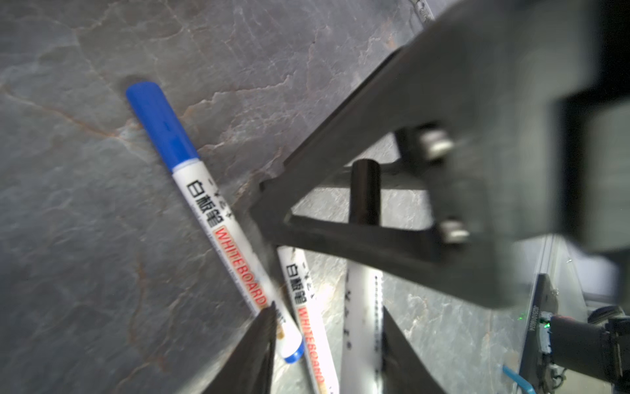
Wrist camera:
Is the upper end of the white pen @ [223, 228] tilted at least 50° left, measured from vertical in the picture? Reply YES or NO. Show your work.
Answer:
Ends: upper [136, 83]; lower [301, 356]
Result: NO
